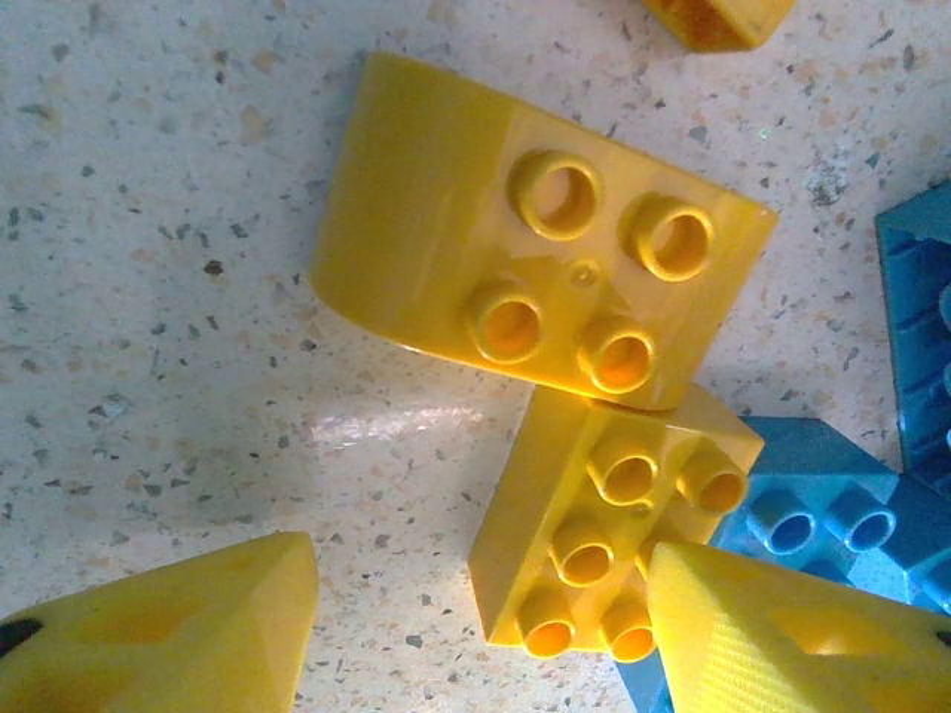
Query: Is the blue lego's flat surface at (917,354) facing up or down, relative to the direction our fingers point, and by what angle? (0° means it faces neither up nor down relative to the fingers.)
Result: Down by 5 deg
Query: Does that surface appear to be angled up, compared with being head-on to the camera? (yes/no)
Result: No
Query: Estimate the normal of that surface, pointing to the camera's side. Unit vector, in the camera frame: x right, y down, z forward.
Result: [-0.08, 0.53, -0.84]
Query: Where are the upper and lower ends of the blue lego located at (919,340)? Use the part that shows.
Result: (909,188) and (929,493)
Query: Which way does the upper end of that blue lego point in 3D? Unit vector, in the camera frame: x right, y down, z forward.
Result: [-0.43, -0.76, -0.49]
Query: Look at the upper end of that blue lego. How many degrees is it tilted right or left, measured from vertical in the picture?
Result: Left by 4 deg
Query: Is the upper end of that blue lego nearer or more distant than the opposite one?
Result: Nearer
